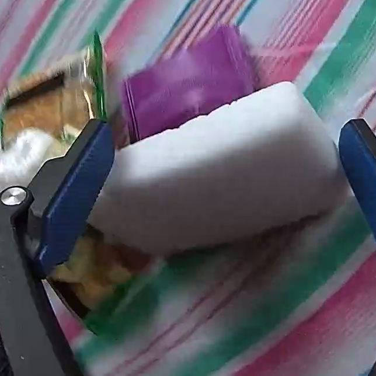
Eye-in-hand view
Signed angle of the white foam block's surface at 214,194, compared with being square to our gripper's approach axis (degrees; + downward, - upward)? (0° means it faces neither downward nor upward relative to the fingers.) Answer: 12
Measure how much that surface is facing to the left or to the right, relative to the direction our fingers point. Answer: Right by 1 degree.
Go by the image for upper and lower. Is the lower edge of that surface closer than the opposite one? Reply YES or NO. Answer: NO
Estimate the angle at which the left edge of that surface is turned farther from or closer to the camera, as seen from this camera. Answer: 0 degrees.
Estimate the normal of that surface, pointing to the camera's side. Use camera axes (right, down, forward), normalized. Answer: (-0.06, 0.79, -0.60)
